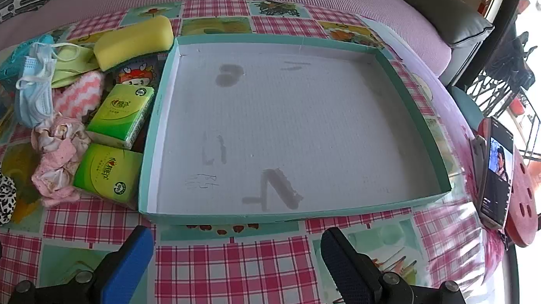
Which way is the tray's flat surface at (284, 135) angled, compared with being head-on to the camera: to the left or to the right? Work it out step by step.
Normal (right, down, forward): [0.13, -0.53, -0.84]
Result: to the right

